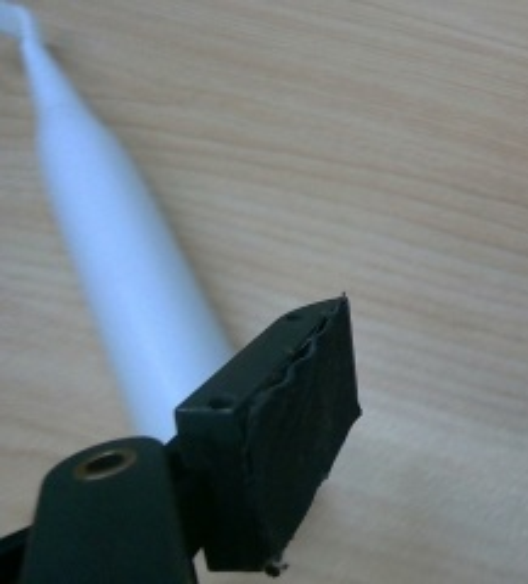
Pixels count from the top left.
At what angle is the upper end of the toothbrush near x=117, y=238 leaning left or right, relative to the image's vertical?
24° left
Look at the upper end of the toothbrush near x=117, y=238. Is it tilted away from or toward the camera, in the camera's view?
away from the camera
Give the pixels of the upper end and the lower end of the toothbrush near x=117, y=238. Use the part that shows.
x=8, y=1 and x=200, y=425
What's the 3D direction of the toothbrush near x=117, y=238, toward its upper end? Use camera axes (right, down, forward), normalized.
[-0.36, -0.68, 0.63]
